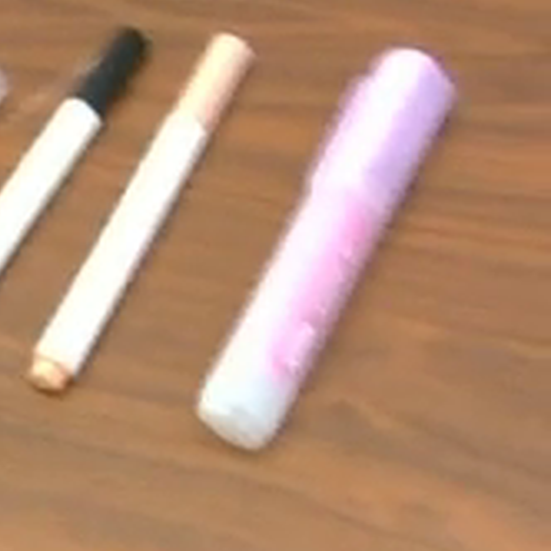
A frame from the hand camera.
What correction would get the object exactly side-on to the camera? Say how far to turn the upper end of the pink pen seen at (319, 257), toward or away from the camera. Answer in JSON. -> {"turn": "toward", "degrees": 29}
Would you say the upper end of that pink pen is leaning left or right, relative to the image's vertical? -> right
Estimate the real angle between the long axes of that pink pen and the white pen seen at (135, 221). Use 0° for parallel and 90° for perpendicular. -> 2°
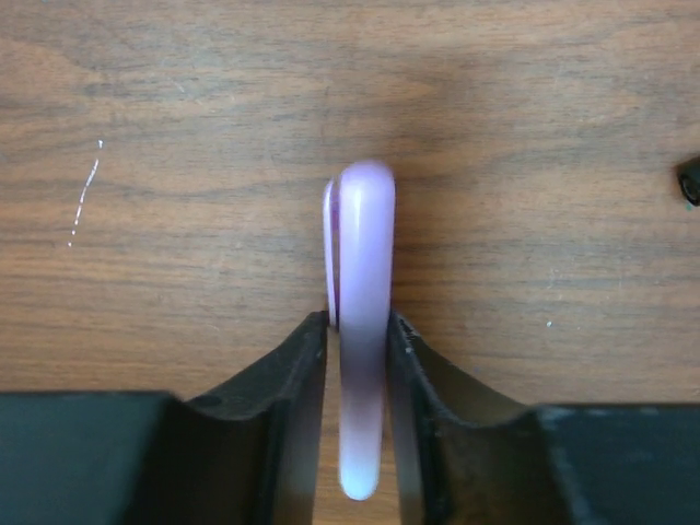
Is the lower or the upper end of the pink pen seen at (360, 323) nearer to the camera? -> upper
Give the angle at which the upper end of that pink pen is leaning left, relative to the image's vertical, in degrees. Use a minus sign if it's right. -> 0
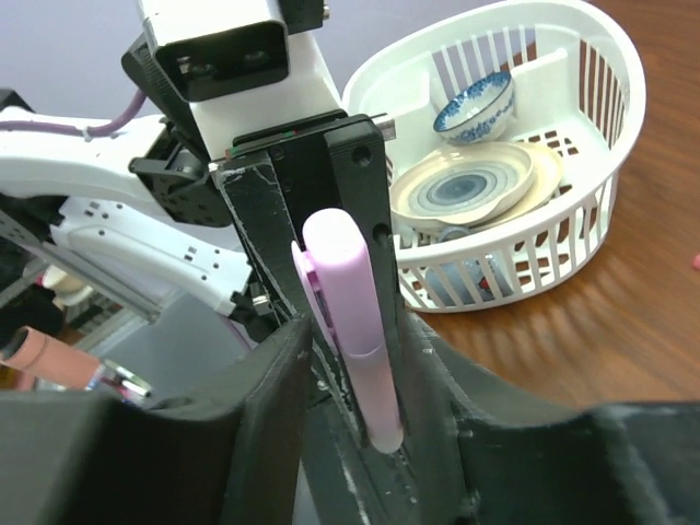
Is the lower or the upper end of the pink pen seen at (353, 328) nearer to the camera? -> upper
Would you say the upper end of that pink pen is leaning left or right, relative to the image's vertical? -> left
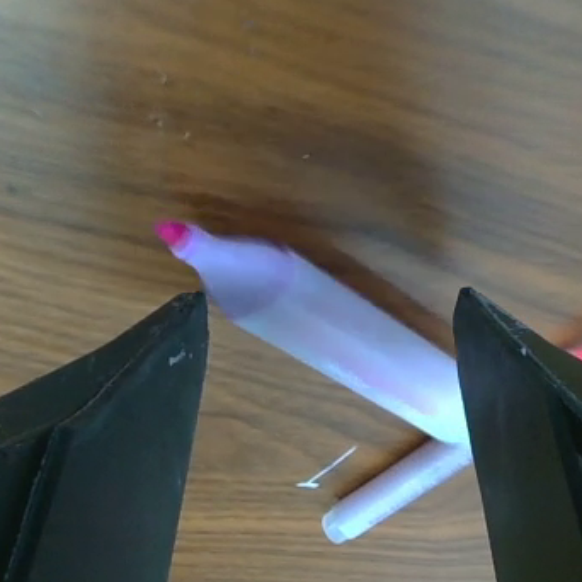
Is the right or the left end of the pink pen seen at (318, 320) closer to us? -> left
